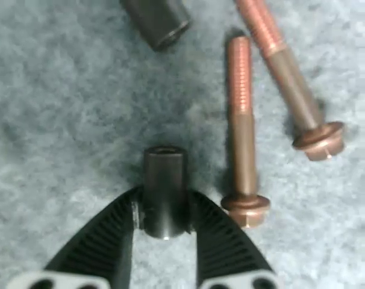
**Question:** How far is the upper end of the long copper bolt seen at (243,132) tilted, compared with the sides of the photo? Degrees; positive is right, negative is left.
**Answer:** -3

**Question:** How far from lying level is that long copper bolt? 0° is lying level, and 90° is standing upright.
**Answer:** 2 degrees

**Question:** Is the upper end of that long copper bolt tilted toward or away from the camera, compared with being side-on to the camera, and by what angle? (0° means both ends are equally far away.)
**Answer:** toward by 7 degrees

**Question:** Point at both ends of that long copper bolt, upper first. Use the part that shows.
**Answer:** (238,35) and (248,227)

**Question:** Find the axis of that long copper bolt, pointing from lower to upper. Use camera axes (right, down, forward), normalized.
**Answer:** [-0.09, -0.99, -0.14]

